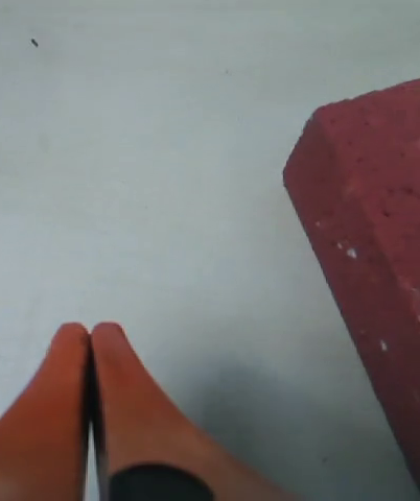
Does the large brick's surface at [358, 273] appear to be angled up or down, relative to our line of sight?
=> down
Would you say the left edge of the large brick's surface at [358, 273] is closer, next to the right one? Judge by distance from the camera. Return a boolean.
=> false
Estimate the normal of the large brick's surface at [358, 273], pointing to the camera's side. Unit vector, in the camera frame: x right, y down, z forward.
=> (-0.95, 0.28, -0.13)
